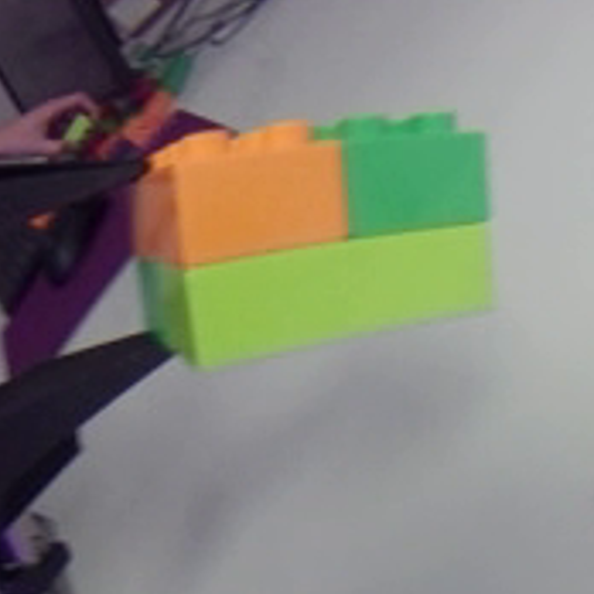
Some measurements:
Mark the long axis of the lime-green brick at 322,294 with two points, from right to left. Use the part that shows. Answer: 491,263 and 154,332
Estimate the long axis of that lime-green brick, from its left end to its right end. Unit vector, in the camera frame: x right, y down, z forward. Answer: (0.93, -0.19, 0.30)
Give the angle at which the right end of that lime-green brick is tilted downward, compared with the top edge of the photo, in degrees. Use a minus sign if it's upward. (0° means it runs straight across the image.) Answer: -12
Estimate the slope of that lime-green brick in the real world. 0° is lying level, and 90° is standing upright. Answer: 41°
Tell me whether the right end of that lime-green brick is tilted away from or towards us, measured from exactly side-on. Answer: away
